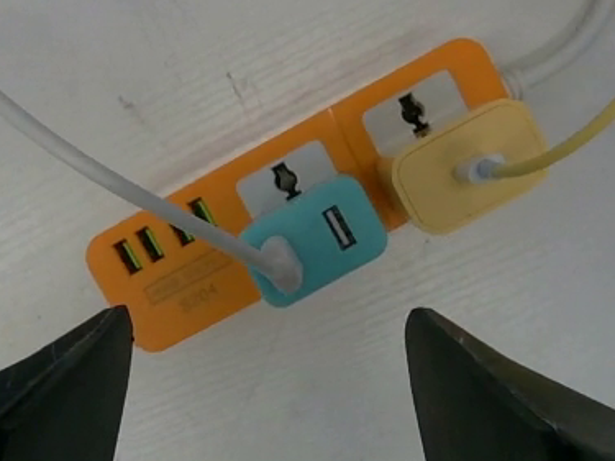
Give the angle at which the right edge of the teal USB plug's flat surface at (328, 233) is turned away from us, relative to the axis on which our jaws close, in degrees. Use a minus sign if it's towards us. -4
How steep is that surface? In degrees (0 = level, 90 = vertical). 11°
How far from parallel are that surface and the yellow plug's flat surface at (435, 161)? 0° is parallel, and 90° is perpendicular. 9°
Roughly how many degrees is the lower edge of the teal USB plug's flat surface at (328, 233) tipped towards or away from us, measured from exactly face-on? 4° towards
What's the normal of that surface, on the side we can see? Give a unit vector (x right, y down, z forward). [-0.01, -0.08, -1.00]
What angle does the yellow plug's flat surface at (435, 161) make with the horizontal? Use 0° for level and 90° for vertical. 3°
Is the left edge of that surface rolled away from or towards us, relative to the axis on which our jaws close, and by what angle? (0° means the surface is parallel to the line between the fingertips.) 3° away
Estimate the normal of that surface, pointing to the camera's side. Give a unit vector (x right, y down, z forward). [-0.01, 0.08, -1.00]
